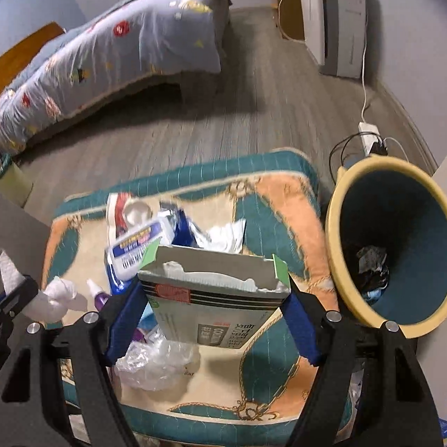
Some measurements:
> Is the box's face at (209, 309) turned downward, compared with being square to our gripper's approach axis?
Yes
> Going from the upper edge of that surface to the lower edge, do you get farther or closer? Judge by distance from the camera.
Farther
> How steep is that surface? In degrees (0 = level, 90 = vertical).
68°
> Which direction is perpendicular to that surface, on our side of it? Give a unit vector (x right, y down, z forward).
[-0.06, 0.68, -0.73]
